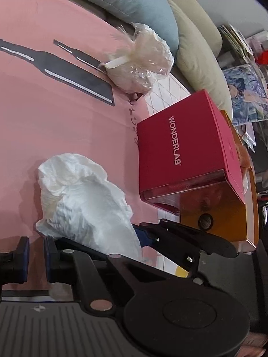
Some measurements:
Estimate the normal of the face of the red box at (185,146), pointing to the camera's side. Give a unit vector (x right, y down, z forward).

(-0.64, -0.29, -0.71)

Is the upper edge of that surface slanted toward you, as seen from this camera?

No

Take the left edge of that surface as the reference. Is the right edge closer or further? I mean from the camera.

Closer

